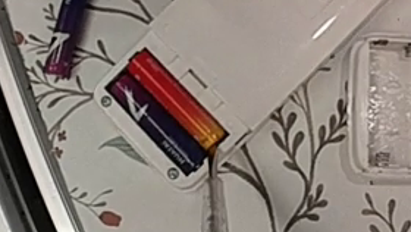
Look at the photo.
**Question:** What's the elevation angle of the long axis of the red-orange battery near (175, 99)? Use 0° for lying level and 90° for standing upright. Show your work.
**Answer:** Ends: lower (216, 143); upper (134, 55)
Axis, upper to lower (right, down, forward): (0.68, 0.72, -0.17)
Up: (-0.11, -0.12, -0.99)
Result: 1°.

